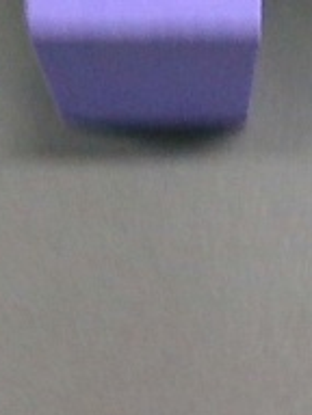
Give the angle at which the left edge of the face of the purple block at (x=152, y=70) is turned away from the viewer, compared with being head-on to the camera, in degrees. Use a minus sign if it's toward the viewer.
1
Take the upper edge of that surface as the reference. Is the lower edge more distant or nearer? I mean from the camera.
More distant.
